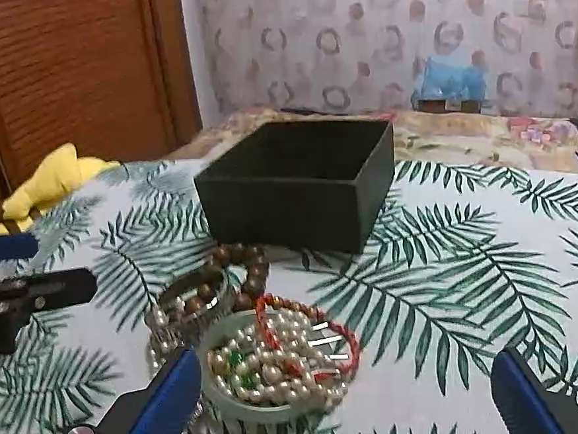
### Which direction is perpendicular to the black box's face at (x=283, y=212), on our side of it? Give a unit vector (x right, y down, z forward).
(-0.38, 0.53, -0.76)

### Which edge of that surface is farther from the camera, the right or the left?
Left.

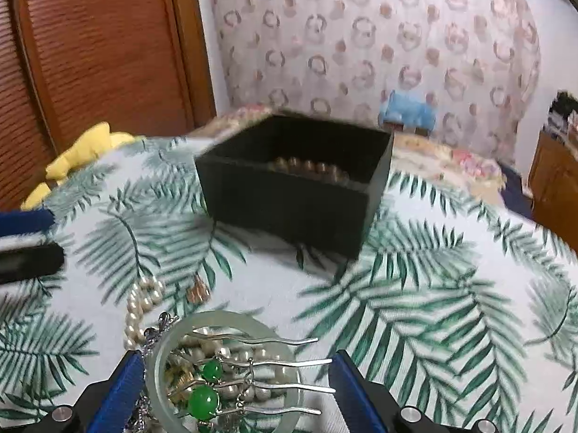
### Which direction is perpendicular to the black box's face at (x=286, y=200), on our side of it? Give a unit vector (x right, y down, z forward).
(-0.42, 0.53, -0.73)

